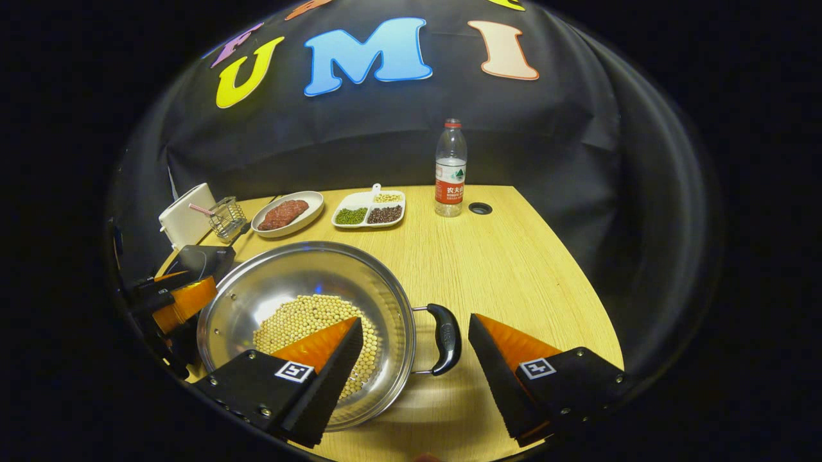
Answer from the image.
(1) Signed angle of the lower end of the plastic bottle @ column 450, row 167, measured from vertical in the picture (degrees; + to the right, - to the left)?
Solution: -3
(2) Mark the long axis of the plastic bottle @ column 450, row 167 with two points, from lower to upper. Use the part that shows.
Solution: column 447, row 216 and column 451, row 118
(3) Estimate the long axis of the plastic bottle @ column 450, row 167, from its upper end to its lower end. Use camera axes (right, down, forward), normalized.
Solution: x=0.01, y=0.89, z=0.45
